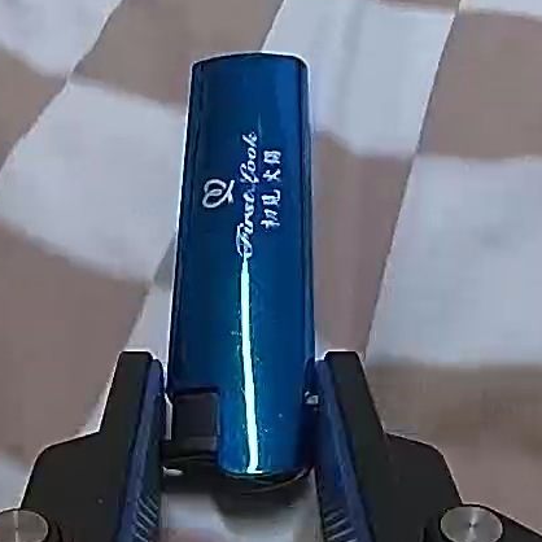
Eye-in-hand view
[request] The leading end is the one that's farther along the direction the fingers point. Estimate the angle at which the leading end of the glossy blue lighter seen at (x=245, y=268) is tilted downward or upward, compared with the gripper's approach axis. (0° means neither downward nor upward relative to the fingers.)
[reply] up by 42°
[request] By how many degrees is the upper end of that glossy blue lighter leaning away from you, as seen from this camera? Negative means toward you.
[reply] 29
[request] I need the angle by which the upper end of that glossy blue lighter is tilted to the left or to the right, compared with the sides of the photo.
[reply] right by 3°
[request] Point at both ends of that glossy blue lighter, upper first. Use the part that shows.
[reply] (x=257, y=53) and (x=232, y=483)
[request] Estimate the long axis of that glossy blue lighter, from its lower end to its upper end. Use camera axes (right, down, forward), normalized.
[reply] x=0.04, y=-0.89, z=0.45
